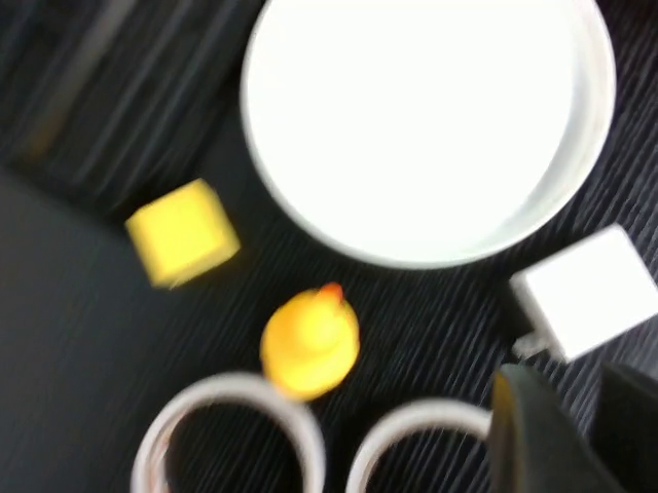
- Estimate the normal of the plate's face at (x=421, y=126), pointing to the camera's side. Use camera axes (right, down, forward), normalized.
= (-0.09, -0.17, -0.98)
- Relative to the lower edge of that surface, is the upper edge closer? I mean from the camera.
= No.
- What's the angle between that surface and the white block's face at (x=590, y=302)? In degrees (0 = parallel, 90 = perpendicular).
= 3 degrees.
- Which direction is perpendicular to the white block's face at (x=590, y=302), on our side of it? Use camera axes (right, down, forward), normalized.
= (-0.04, -0.17, -0.98)
